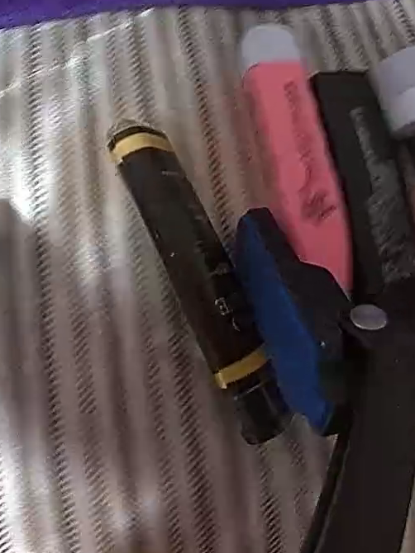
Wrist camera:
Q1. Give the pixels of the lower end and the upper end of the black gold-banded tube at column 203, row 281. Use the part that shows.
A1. column 274, row 437 and column 130, row 122

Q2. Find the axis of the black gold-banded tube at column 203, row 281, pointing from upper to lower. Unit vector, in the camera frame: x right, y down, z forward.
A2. (0.42, 0.90, -0.12)

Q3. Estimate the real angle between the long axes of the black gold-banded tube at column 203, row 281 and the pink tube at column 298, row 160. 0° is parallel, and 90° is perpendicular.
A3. 14 deg

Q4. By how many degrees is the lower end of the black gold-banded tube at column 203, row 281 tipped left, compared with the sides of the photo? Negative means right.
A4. -25

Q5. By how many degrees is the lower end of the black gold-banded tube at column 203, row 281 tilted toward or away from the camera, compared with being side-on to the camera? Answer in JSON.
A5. {"direction": "toward", "degrees": 8}

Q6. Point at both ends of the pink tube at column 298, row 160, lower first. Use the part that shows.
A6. column 331, row 296 and column 255, row 25

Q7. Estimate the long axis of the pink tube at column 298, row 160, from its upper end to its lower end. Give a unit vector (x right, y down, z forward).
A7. (0.19, 0.98, -0.11)

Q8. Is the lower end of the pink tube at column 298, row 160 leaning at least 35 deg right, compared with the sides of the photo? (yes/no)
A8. no

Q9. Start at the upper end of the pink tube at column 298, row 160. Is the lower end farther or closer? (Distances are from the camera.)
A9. closer

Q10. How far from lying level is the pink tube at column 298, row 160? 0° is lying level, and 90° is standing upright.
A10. 2 deg

